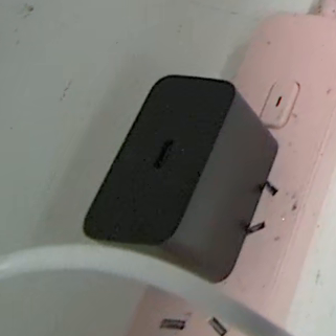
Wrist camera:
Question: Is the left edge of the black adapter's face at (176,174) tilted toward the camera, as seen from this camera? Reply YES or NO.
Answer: NO

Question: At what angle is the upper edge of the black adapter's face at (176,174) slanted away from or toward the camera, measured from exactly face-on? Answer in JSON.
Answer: {"direction": "away", "degrees": 22}

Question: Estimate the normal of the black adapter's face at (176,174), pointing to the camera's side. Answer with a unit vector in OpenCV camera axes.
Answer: (-0.35, -0.35, -0.87)

